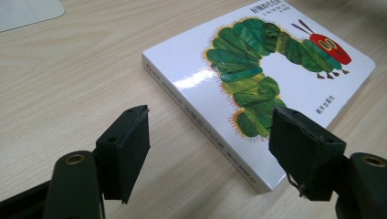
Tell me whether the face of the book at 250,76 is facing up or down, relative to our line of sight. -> up
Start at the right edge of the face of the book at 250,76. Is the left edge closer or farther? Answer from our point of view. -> closer
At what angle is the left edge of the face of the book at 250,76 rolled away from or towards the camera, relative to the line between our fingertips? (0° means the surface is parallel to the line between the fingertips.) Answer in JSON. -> {"direction": "towards", "degrees": 8}
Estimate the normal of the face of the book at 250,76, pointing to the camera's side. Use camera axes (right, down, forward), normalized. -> (0.14, -0.48, -0.86)
